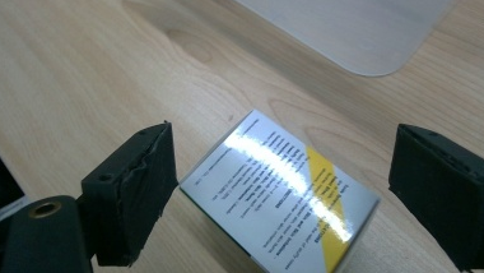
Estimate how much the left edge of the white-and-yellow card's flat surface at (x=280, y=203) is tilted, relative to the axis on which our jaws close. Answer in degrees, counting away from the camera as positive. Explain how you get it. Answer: Normal (right, down, forward): [-0.07, -0.42, -0.90]
Line between the fingertips: [1.00, 0.01, -0.05]
Result: 1
